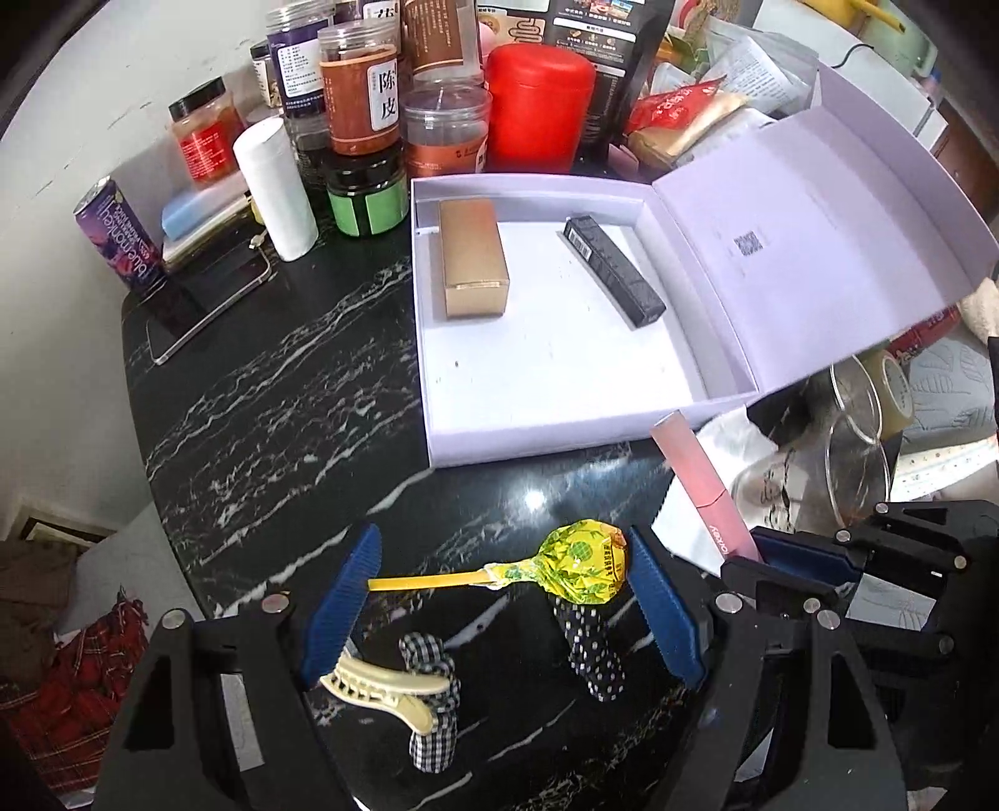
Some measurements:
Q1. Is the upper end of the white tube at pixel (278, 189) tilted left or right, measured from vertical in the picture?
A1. Left.

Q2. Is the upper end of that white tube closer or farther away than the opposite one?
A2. Closer.

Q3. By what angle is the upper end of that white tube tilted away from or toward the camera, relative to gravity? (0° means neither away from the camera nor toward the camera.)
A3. Toward the camera by 1 degree.

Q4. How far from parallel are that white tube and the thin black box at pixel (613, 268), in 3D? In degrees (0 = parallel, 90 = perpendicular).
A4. 89 degrees.

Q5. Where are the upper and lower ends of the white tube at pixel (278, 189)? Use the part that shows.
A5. (255, 123) and (304, 254)

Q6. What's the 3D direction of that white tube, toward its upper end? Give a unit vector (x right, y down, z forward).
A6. x=0.10, y=-0.37, z=-0.92

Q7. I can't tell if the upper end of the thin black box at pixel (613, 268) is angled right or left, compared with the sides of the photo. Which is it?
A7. Left.

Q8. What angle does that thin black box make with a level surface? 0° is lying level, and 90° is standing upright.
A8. 0 degrees.

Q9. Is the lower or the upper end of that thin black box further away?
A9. The upper end.

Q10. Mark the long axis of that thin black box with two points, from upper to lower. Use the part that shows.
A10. (570, 217) and (653, 322)

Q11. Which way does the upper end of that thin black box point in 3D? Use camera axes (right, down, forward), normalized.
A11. x=-0.44, y=-0.84, z=0.30

